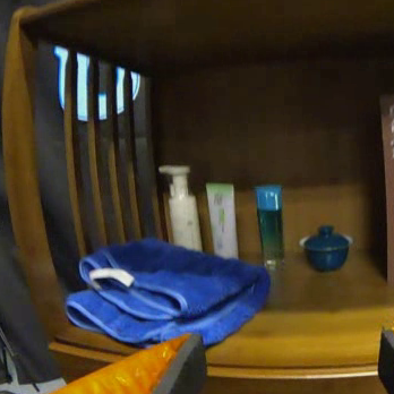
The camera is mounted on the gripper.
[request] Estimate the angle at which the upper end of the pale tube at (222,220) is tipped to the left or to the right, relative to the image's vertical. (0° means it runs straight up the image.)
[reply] Left by 6°
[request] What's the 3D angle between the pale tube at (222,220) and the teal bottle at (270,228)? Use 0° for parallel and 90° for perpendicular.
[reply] 16°
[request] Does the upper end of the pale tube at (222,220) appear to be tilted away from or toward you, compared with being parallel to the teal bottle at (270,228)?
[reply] Away
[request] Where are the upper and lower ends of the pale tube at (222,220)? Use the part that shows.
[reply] (218,182) and (226,259)
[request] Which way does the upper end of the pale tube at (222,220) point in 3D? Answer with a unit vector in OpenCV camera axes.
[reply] x=-0.08, y=-1.00, z=-0.04
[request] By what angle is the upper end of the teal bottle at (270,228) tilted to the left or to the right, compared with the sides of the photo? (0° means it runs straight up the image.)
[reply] Left by 5°
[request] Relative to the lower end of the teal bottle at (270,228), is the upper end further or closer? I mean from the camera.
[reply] Closer
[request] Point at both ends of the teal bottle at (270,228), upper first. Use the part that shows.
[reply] (266,185) and (274,270)
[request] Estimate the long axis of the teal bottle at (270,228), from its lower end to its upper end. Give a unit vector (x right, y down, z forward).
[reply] x=-0.13, y=-0.94, z=-0.30
